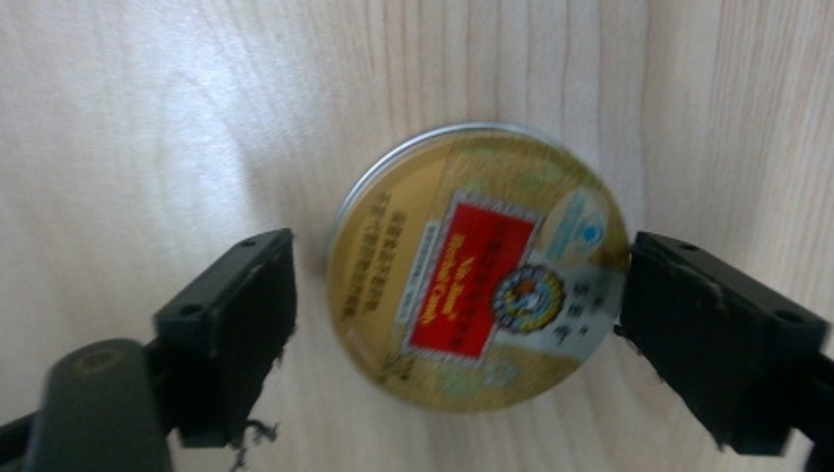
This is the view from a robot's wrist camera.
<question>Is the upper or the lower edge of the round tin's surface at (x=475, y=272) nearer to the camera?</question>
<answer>Upper</answer>
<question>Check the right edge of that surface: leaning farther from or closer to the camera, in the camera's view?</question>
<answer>Farther</answer>
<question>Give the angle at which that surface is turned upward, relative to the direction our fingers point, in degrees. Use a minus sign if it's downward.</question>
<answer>-3</answer>
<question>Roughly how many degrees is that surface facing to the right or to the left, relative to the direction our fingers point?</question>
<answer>Right by 5 degrees</answer>
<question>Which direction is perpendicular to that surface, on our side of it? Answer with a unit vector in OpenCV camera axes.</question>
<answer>(0.10, 0.36, -0.93)</answer>
